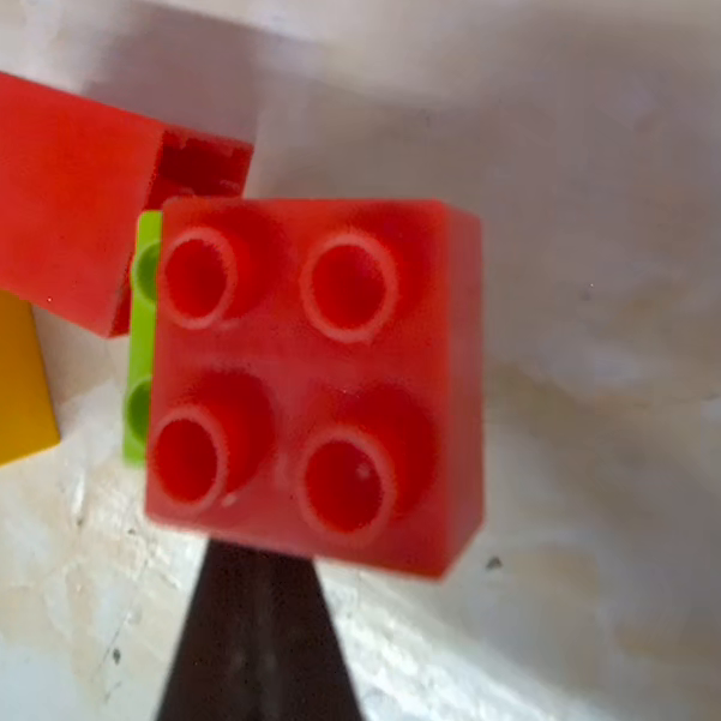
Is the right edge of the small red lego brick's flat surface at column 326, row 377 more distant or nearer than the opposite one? nearer
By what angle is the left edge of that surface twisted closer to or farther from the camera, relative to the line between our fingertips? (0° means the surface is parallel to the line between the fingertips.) 24° farther
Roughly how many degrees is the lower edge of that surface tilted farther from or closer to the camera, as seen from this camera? 6° farther
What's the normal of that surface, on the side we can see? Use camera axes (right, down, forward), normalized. (-0.30, 0.08, -0.95)
